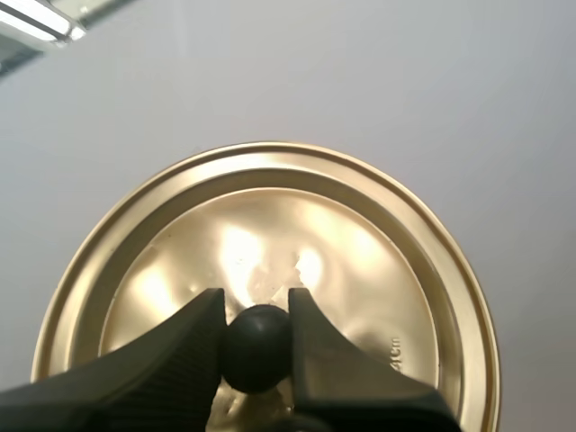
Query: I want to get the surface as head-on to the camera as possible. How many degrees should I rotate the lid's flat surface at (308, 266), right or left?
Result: turn it right by 1 degree
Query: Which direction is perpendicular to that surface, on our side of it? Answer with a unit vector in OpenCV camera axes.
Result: [-0.08, -0.19, -0.98]
